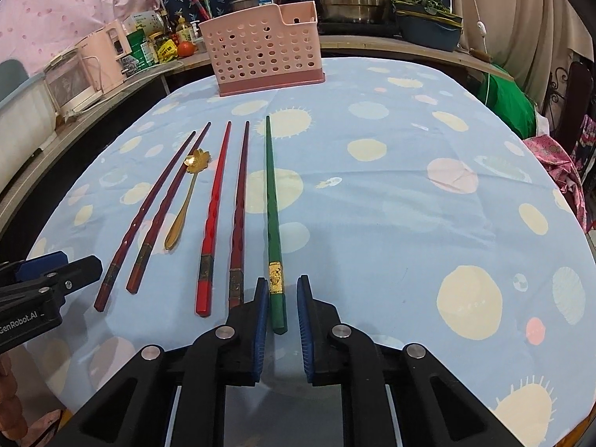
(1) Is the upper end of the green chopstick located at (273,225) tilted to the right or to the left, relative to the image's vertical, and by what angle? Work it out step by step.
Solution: Ends: upper (267,115); lower (280,334)
Result: 3 degrees left
